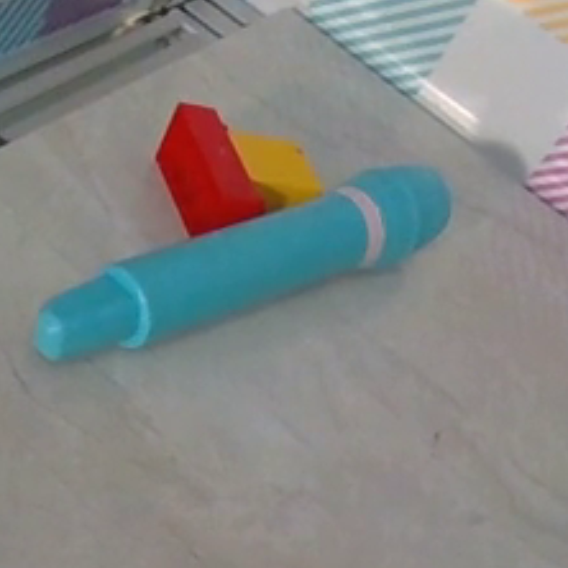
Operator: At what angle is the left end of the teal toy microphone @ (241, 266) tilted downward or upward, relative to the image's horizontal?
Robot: 19 degrees downward
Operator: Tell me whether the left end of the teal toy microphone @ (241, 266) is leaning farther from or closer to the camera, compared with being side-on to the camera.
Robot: closer to the camera
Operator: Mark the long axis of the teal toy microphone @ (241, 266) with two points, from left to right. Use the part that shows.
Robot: (34, 340) and (449, 193)
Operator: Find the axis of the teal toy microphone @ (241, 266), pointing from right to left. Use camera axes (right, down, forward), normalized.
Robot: x=-0.68, y=0.26, z=-0.69
